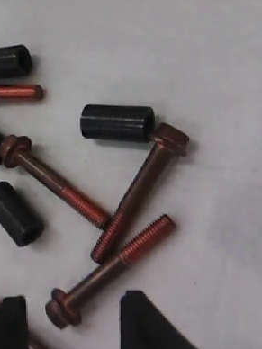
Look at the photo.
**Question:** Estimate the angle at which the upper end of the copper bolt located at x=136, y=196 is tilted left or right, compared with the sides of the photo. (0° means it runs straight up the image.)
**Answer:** Right by 31°

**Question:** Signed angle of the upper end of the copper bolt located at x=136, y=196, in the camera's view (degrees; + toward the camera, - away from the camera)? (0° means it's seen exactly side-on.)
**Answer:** 5

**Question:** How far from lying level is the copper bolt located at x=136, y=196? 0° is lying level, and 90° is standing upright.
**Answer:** 3°

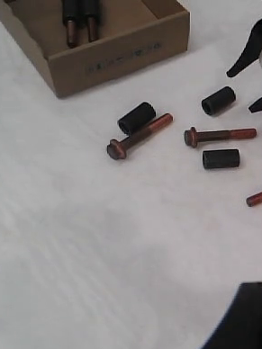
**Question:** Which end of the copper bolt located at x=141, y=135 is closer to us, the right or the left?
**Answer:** Left

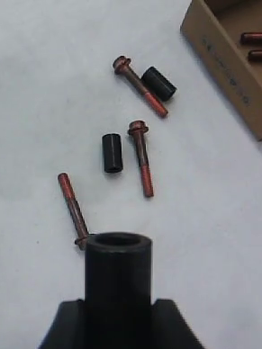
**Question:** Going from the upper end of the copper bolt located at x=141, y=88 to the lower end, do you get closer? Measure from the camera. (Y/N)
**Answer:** Y

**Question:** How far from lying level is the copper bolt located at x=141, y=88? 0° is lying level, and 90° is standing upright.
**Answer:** 4°

